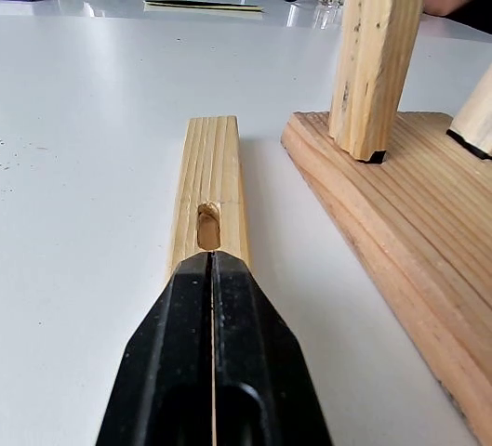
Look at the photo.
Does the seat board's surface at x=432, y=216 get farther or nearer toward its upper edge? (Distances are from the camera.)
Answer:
farther
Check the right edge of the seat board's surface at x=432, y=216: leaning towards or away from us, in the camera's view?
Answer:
away from us
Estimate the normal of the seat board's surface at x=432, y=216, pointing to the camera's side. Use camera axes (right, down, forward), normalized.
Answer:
[0.17, -0.71, -0.69]
